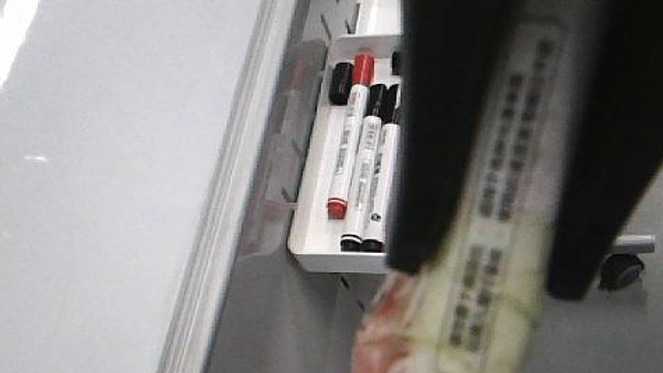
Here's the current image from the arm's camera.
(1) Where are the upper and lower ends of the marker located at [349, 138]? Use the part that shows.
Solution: [367, 53] and [332, 218]
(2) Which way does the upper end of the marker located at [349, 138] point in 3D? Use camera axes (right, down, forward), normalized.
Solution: x=0.18, y=-0.81, z=0.56
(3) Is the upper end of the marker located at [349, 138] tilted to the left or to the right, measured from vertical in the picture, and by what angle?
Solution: 12 deg right
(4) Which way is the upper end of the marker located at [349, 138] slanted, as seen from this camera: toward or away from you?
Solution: away
